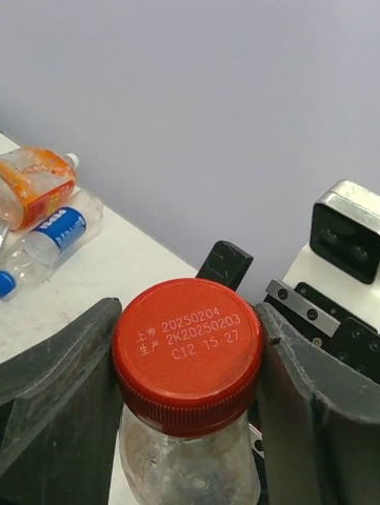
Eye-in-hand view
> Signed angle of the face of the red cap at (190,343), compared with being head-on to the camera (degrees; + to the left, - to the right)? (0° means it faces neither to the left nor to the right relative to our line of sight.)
1
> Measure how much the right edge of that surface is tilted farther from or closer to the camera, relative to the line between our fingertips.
1° farther from the camera.
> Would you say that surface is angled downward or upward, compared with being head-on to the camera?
Upward.
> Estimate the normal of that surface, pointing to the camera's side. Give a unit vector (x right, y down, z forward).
[-0.02, -0.65, -0.76]
